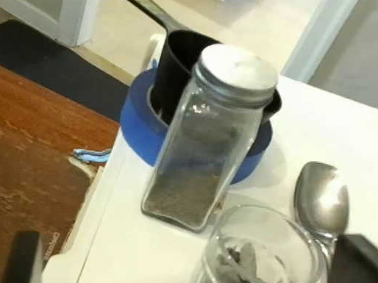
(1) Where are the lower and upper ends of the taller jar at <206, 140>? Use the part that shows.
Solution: <168, 224> and <247, 50>
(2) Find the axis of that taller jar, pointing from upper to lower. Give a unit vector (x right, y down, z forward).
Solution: x=-0.32, y=0.78, z=0.54
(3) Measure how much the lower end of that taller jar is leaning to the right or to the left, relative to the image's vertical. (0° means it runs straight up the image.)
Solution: to the left by 25 deg
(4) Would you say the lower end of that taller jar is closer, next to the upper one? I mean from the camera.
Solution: no
